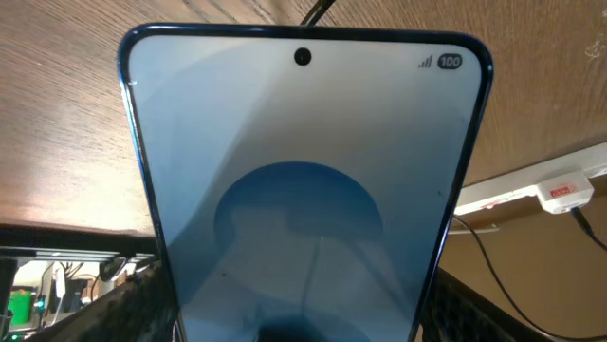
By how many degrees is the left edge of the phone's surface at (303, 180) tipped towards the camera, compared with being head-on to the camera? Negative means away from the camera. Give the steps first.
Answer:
Normal (right, down, forward): (-0.03, 0.42, -0.91)
Result: -2
